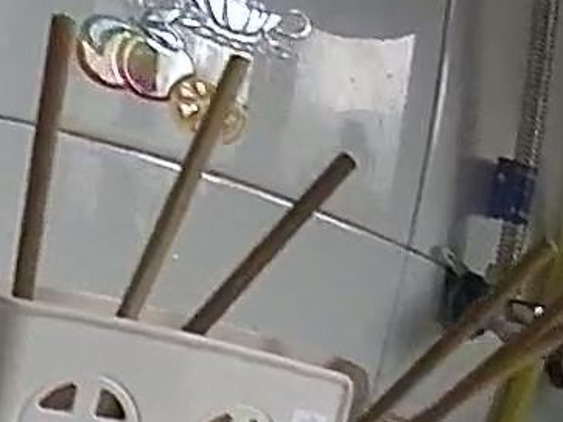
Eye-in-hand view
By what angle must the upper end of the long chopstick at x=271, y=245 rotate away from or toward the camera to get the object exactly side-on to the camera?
turn it 10 degrees toward the camera
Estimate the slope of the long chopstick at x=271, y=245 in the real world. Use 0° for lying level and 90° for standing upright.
63 degrees
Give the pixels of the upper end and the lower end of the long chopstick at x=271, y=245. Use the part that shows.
x=351, y=156 and x=190, y=335
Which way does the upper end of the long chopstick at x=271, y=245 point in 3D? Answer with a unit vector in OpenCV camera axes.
[0.64, -0.74, 0.20]
